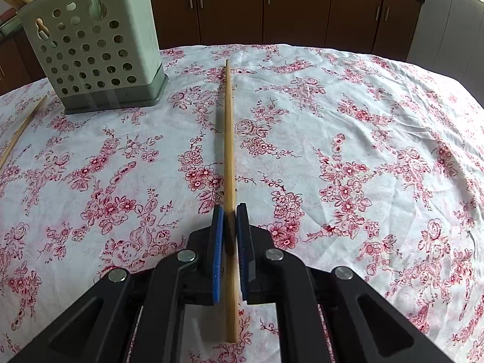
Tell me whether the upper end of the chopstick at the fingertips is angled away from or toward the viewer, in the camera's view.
Away from the viewer

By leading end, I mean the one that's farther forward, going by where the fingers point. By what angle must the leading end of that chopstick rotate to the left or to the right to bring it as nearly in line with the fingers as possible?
Turn it 1 degree to the right

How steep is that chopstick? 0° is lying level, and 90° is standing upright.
2 degrees

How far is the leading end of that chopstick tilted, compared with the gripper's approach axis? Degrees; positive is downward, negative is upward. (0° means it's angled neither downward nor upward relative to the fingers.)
-36

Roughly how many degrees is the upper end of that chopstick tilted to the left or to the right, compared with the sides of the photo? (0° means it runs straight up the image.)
1 degree to the left

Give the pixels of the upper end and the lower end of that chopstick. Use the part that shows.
[227, 59] and [232, 342]

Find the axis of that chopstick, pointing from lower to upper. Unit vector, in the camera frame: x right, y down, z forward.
[-0.05, -0.84, 0.53]

